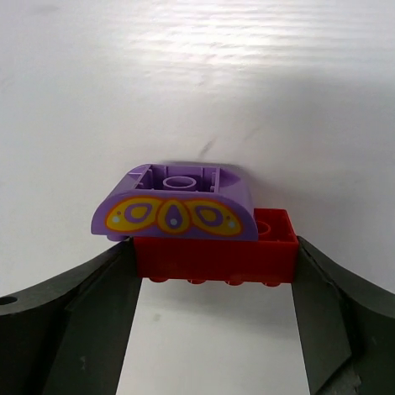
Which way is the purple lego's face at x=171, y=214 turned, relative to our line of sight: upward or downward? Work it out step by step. Normal (right, down, forward): x=-0.10, y=0.37, z=-0.92
Result: down
